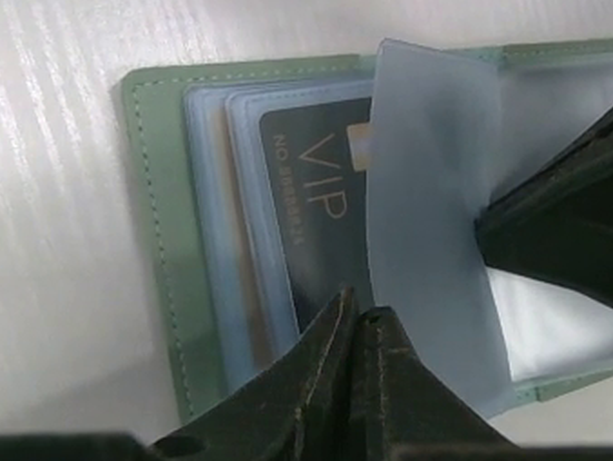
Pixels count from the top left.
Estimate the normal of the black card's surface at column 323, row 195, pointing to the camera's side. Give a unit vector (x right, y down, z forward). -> [0.29, 0.01, -0.96]
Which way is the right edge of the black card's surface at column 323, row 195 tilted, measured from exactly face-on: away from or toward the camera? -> Away
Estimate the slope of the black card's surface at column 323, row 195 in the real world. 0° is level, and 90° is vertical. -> 4°
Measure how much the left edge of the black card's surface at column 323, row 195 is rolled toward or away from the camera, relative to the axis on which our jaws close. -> 24° toward
